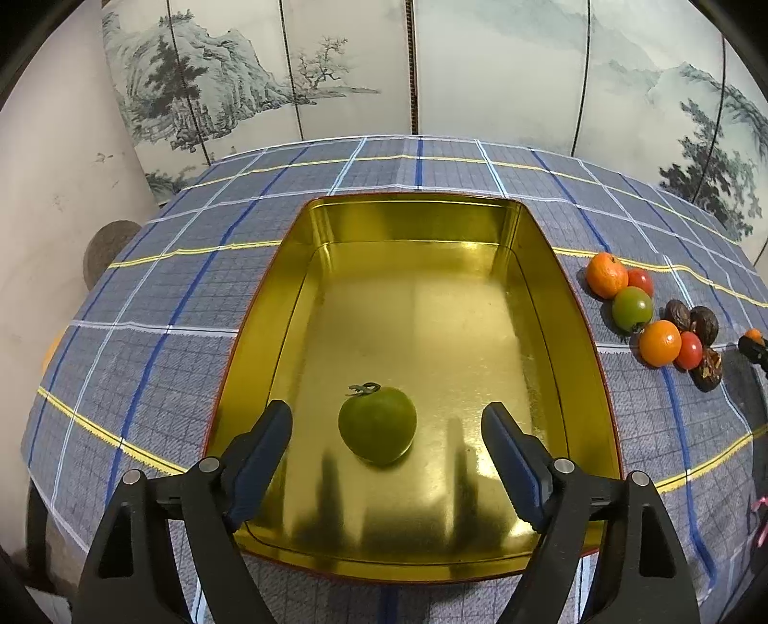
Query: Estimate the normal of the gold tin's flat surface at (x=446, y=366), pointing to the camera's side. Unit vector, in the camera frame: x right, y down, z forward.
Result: [-0.06, -0.64, -0.77]
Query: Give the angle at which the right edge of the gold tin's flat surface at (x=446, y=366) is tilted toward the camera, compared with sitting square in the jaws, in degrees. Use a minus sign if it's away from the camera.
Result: 4
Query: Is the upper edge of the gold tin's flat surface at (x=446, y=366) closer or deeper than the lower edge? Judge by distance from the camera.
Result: deeper
